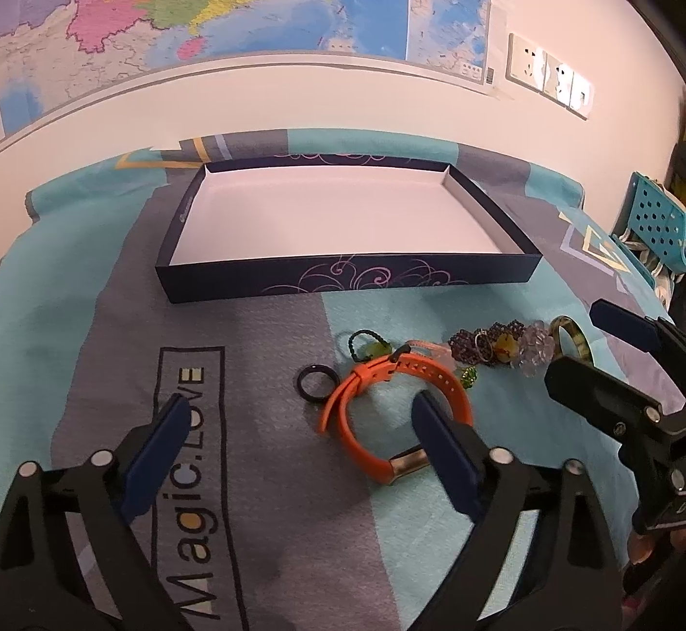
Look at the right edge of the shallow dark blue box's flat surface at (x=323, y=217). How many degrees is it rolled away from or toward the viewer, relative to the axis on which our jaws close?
0 degrees

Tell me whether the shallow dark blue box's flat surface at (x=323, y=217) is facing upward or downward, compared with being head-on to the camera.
up

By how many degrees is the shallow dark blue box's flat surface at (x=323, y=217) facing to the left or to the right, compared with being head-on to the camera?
right by 7 degrees

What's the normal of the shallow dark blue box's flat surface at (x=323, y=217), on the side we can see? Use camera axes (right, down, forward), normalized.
[0.12, -0.64, -0.76]

